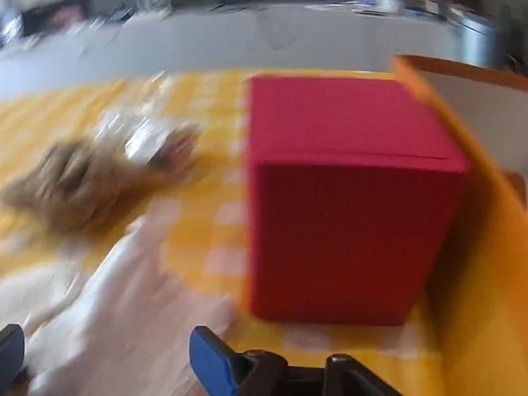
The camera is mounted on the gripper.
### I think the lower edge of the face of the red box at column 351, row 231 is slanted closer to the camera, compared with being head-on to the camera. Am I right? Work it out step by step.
Normal (right, down, forward): [-0.02, 0.58, -0.82]
Result: no

